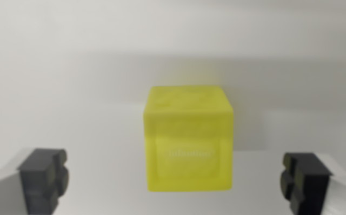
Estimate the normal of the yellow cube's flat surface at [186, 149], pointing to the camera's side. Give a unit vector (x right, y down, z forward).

(-0.01, 0.35, -0.94)

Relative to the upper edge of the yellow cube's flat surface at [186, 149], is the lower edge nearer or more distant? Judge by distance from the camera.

more distant

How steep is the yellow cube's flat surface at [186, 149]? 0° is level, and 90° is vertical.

2 deg

